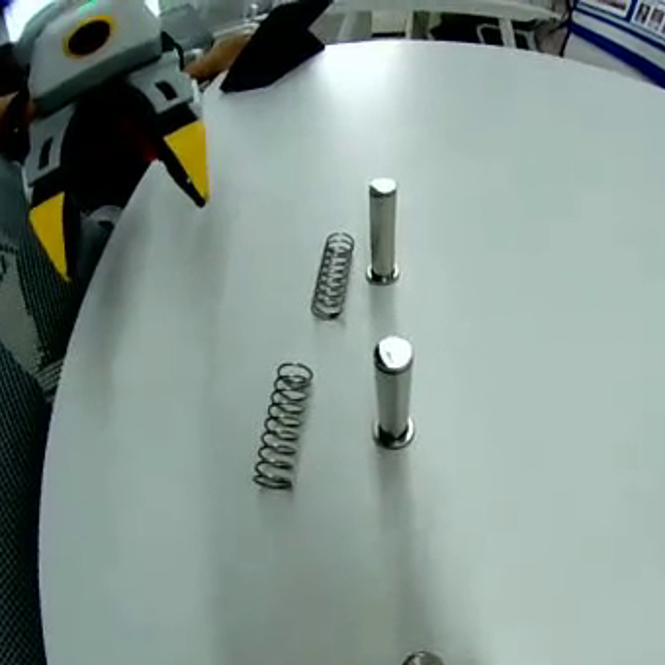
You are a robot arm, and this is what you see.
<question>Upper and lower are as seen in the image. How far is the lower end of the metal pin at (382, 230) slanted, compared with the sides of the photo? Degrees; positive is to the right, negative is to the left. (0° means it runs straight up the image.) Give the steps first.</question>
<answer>Ends: lower (382, 282); upper (383, 178)
Result: 0</answer>
